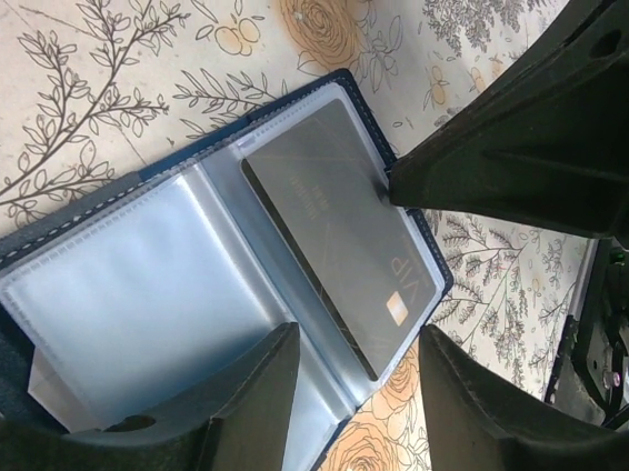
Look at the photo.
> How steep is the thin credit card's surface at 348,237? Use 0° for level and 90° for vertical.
1°
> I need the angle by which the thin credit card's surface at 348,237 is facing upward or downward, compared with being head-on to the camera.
14° up
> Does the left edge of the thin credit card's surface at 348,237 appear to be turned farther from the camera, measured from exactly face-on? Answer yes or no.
No
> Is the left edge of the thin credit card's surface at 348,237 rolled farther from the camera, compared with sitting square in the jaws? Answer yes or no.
No
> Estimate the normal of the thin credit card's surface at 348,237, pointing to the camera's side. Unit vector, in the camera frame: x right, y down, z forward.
x=0.63, y=-0.18, z=-0.76
